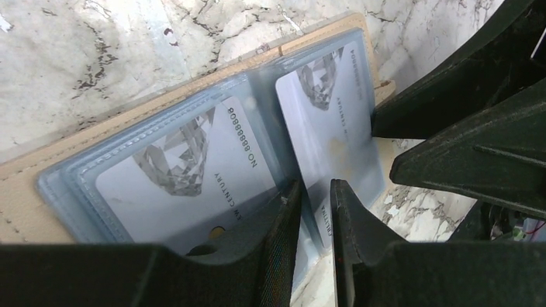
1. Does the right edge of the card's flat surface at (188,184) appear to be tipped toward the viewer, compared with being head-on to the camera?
No.
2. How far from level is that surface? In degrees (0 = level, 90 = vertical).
4 degrees.
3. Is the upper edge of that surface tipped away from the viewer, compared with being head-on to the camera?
No.
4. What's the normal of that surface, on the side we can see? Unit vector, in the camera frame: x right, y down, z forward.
[0.65, 0.09, -0.76]
